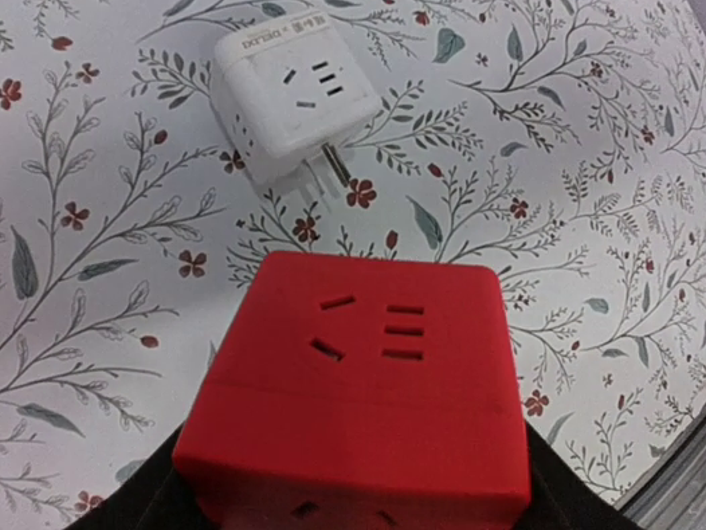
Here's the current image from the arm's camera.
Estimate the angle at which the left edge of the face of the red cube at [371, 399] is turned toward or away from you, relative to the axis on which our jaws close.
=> toward me by 1 degree
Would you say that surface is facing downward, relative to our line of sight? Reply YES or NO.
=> NO
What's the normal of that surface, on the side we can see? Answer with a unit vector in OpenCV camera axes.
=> [0.01, -0.79, -0.61]
